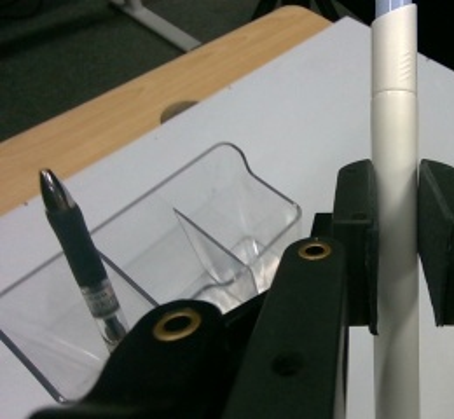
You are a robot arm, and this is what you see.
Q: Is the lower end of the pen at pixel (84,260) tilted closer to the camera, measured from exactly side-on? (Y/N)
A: N
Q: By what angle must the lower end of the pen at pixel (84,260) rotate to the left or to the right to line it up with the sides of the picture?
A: turn it left by 24°
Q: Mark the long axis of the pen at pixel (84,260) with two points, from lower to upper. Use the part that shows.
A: (121,345) and (44,169)
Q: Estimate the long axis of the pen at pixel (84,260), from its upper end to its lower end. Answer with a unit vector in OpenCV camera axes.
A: (0.17, 0.89, 0.43)
